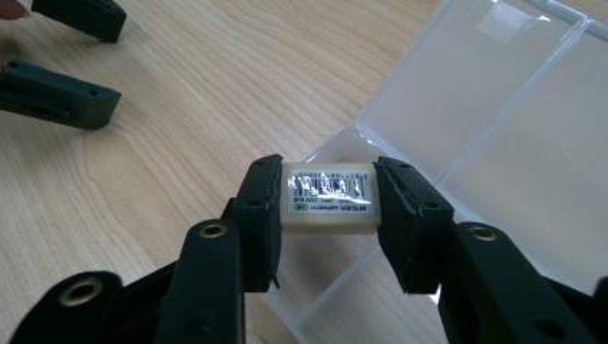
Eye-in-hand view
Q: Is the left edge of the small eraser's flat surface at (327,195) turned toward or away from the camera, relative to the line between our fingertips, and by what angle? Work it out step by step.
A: Normal (right, down, forward): [0.00, -0.50, -0.86]
Line between the fingertips: [1.00, 0.01, 0.01]
Result: 0°
